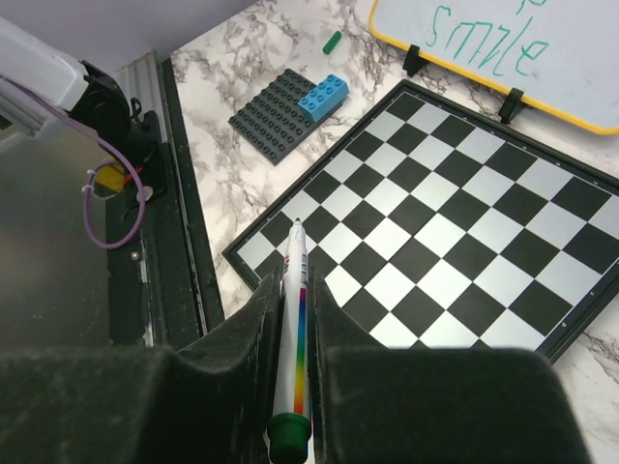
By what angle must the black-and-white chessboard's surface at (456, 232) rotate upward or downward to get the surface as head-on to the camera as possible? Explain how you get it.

Normal (right, down, forward): x=-0.34, y=-0.44, z=-0.83
Result: Turn it down by 26 degrees.

